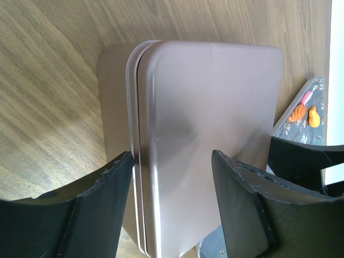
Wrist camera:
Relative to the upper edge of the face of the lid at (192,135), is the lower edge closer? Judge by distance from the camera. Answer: No.
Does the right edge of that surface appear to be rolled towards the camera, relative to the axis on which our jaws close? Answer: No.
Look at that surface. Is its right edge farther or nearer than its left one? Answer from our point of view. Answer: Farther.
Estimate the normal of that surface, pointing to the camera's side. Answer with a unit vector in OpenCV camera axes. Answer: (0.64, 0.24, -0.73)
